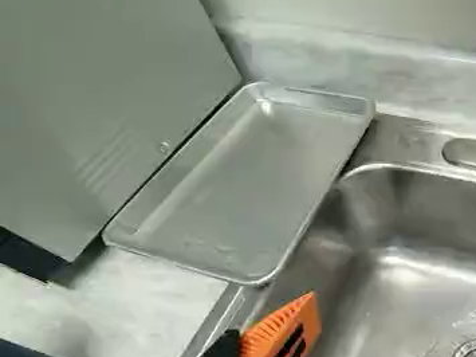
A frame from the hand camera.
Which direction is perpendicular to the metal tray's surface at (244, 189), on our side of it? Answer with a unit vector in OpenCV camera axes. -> [-0.41, -0.66, -0.63]
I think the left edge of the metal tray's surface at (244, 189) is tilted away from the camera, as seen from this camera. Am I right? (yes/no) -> Yes.
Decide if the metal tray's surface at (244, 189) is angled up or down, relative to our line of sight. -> Up.
